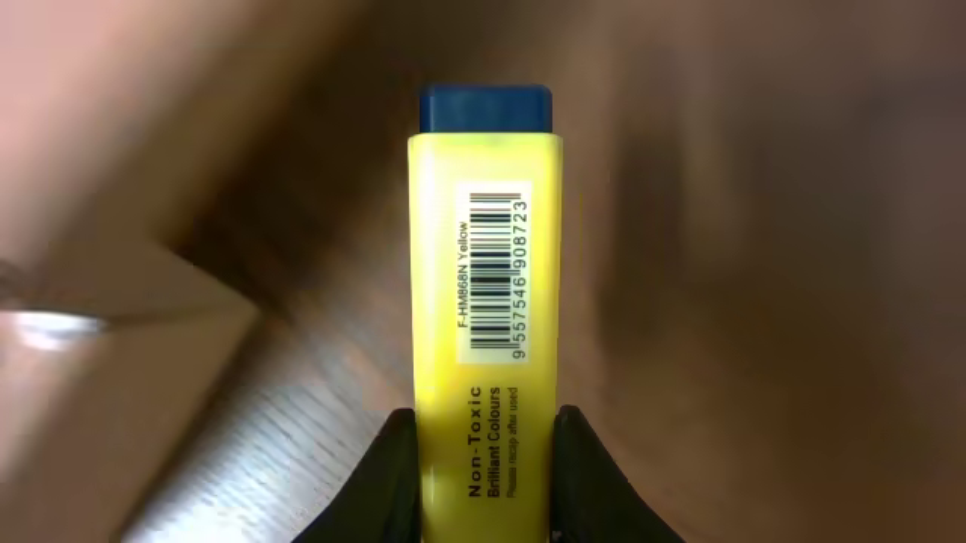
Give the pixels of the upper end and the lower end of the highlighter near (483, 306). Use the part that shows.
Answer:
(479, 84) and (487, 542)
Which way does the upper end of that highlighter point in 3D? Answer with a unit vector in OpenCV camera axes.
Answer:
x=-0.02, y=-0.99, z=-0.13
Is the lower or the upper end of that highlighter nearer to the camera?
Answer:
Upper
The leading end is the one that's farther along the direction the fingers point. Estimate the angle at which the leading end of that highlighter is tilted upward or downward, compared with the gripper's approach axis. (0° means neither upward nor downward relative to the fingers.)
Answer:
73° up
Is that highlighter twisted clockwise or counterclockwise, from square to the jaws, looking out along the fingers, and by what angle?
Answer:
1° CCW
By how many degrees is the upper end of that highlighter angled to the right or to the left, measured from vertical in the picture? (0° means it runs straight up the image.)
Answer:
1° left
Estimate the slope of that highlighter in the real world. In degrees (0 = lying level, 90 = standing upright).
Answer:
8°
